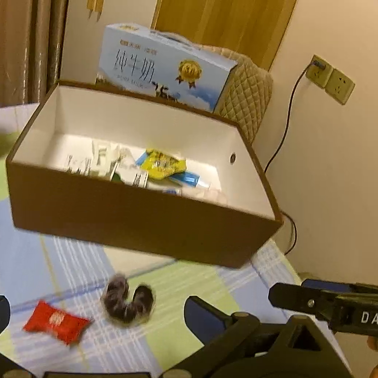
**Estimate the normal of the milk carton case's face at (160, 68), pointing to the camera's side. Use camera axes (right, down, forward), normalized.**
[-0.30, 0.50, -0.81]

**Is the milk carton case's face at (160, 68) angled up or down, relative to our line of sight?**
Down.

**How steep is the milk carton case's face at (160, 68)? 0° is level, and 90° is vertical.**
89 degrees.

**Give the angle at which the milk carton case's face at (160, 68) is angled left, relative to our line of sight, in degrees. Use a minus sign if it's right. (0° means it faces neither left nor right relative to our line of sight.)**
21

